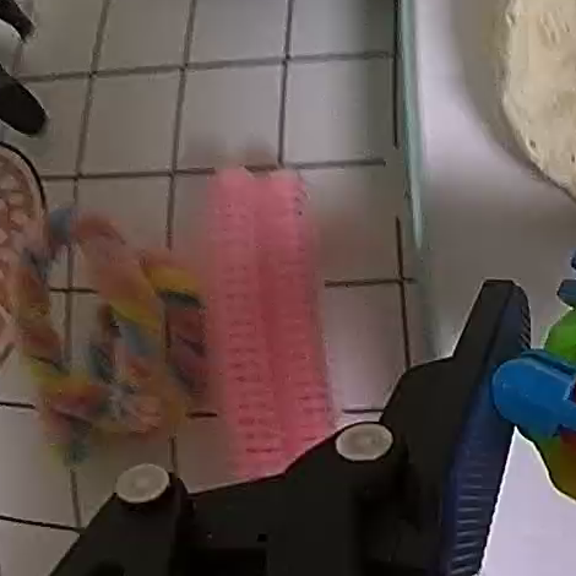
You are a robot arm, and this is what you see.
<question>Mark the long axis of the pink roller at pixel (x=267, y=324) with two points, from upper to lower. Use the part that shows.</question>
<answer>(x=259, y=169) and (x=286, y=476)</answer>
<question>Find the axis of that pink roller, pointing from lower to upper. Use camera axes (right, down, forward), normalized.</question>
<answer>x=-0.06, y=-0.97, z=0.23</answer>
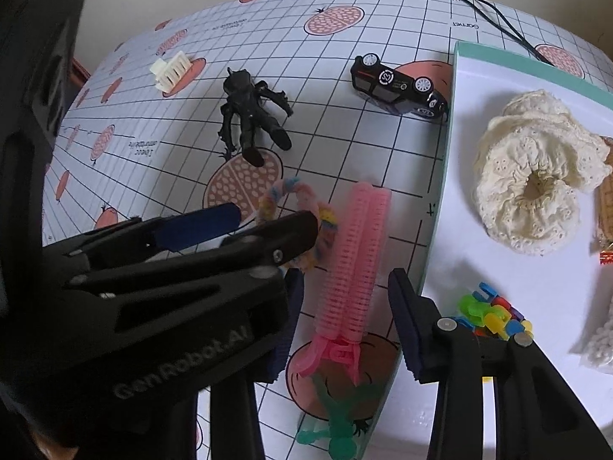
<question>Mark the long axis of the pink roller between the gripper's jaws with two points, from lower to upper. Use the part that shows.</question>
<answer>(x=325, y=382) and (x=373, y=184)</answer>
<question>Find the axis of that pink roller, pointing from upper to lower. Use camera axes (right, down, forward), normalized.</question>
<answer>x=-0.27, y=0.95, z=-0.16</answer>
